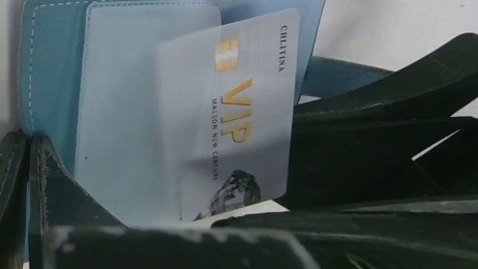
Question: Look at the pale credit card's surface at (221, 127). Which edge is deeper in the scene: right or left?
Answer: the right edge

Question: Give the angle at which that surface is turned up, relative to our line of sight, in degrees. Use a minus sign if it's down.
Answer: -26

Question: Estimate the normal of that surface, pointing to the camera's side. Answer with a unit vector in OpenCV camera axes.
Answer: [0.53, 0.39, -0.75]

